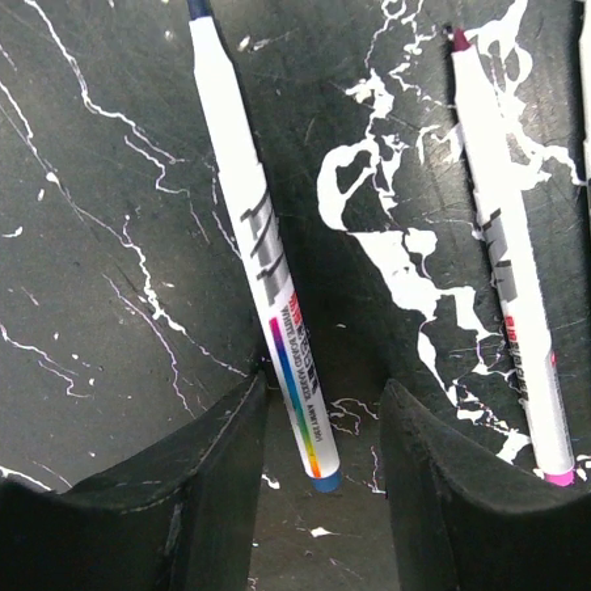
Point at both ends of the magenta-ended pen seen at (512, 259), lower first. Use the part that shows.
(563, 485) and (457, 29)

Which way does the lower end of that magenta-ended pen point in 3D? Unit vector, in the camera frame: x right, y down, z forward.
x=0.38, y=0.84, z=0.38

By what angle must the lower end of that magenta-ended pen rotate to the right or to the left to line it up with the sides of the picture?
turn it 13° left

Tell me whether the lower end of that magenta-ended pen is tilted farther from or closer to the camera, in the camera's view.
farther

